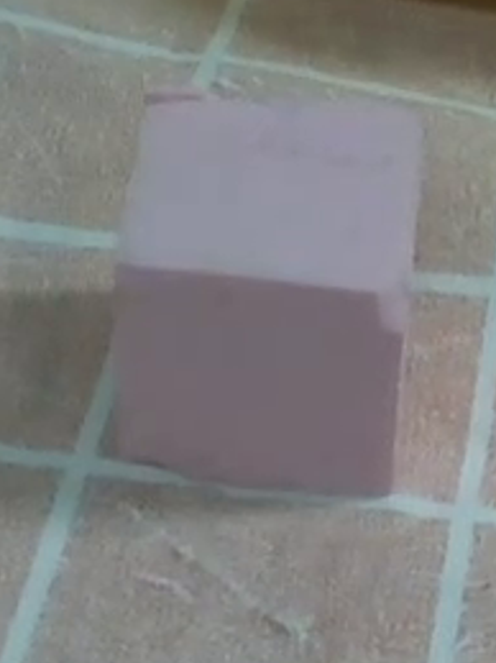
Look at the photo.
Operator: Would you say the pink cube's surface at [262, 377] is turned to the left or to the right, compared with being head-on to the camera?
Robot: Left.
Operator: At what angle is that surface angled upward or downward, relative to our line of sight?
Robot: Down by 45°.
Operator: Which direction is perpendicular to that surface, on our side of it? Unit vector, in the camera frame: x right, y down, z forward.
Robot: (-0.19, 0.69, -0.70)
